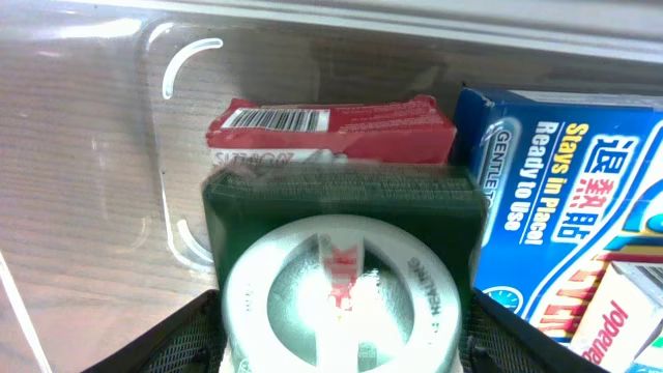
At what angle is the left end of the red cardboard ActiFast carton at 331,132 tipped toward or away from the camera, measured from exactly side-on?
Away by 3°.
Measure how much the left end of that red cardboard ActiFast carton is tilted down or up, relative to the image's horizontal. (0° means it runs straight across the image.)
Down by 1°.
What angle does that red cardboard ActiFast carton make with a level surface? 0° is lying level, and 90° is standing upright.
1°.
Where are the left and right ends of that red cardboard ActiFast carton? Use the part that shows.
206,133 and 455,131
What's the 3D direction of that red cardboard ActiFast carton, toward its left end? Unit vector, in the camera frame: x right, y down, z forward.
x=-1.00, y=0.01, z=0.05
